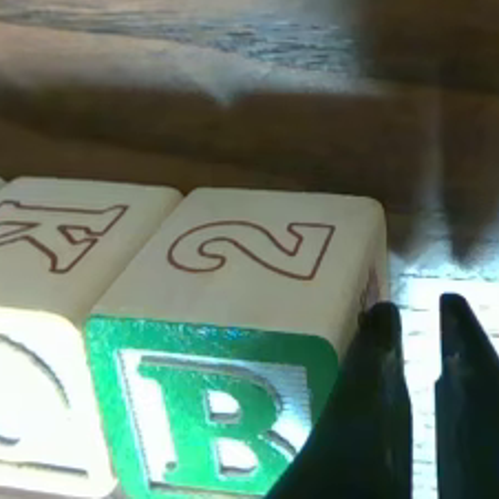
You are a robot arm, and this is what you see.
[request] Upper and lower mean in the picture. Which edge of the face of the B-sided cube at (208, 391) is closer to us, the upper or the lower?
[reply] Upper.
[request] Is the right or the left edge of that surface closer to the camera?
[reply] Right.
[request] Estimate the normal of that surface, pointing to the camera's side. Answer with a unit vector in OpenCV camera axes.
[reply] x=-0.30, y=0.51, z=-0.80
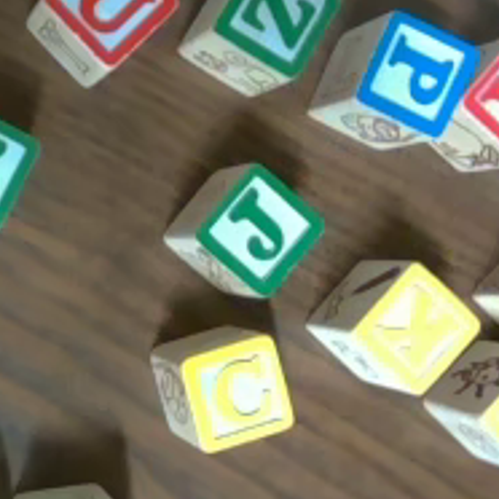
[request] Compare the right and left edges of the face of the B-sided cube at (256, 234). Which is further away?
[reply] Right.
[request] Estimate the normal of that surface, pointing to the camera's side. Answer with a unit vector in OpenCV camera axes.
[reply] x=0.37, y=0.00, z=-0.93
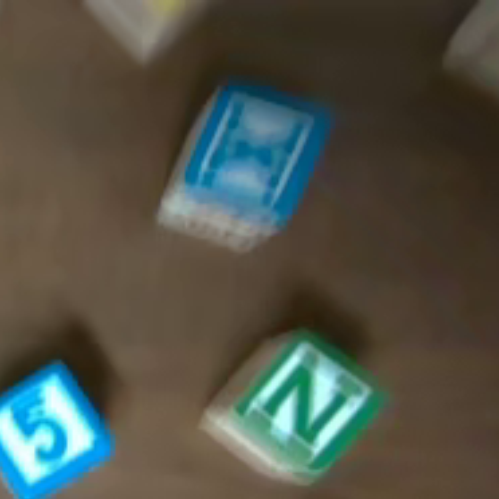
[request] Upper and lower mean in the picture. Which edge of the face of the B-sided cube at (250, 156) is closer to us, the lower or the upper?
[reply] Lower.
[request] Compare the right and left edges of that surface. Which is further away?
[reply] Right.
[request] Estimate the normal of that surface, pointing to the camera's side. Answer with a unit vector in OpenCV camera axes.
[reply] x=0.27, y=-0.21, z=-0.94
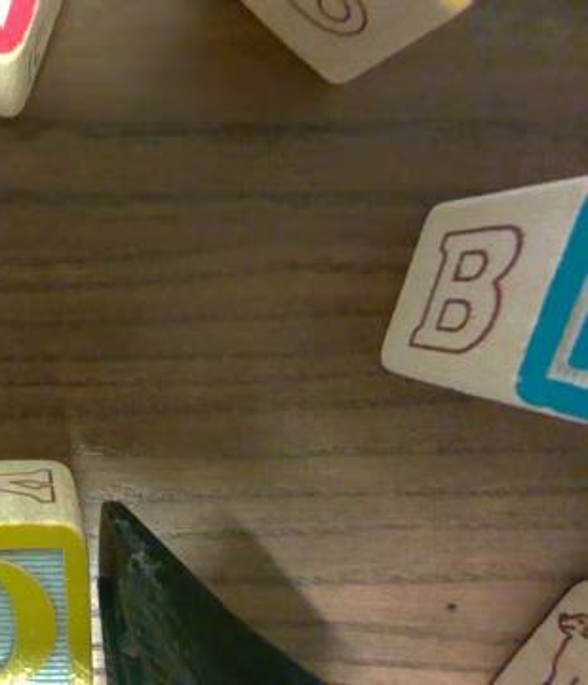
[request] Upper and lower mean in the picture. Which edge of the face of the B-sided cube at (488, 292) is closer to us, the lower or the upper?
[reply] Lower.
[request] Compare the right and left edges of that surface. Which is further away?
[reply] Left.
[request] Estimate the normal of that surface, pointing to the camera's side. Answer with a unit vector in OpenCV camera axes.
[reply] x=-0.88, y=-0.26, z=-0.39
